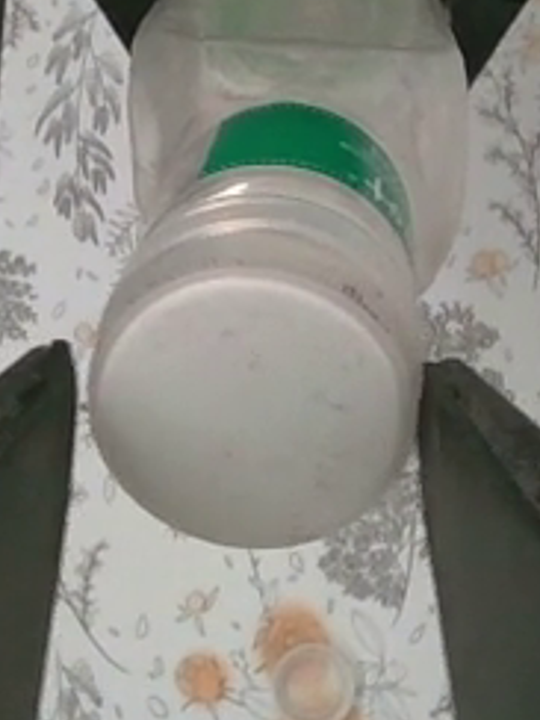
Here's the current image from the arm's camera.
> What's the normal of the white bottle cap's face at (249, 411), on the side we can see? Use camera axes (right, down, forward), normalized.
[-0.02, 0.48, -0.88]
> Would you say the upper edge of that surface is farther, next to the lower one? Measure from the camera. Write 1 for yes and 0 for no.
0
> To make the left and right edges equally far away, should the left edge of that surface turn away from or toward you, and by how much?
turn it 2 deg toward me
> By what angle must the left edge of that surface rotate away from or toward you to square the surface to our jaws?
turn it 1 deg toward me
